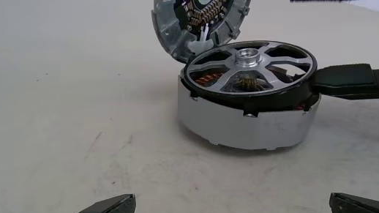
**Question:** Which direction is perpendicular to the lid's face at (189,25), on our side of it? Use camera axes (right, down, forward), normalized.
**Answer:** x=0.52, y=0.38, z=-0.76

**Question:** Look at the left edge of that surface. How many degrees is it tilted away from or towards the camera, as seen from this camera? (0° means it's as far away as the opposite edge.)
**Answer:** Towards the camera by 32°

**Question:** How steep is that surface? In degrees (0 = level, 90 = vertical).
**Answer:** 90°

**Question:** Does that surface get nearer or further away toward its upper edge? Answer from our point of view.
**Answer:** Nearer

